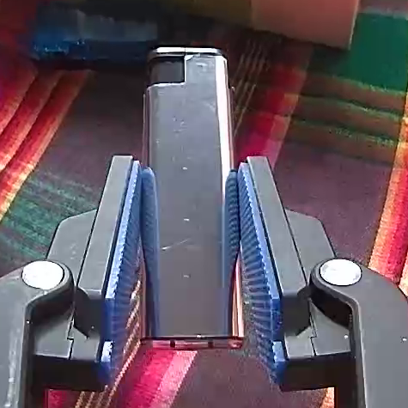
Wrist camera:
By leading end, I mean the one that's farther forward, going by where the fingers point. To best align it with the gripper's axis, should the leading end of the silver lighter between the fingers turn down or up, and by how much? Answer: turn it 35 degrees down
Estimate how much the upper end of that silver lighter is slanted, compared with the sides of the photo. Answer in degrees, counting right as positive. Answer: -1
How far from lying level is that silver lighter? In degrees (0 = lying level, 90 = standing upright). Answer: 2 degrees
